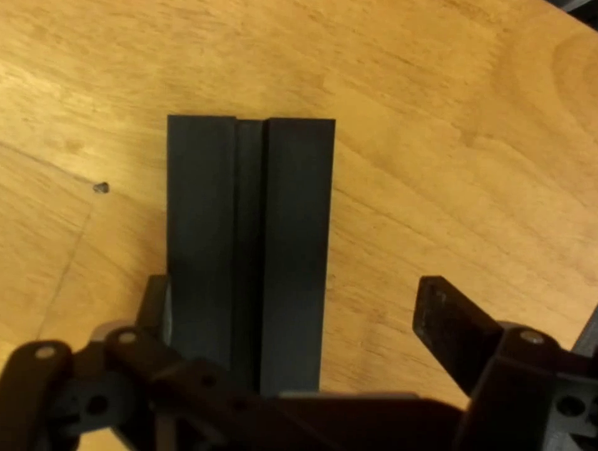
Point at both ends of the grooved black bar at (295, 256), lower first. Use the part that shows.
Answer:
(287, 398) and (303, 118)
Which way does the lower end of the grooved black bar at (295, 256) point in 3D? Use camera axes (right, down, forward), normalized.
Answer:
(-0.06, 0.99, 0.16)
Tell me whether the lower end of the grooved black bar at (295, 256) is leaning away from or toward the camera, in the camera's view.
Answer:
Away
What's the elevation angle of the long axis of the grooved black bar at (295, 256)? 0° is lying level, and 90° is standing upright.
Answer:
1°
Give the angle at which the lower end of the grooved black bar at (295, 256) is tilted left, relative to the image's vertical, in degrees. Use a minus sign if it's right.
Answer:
3
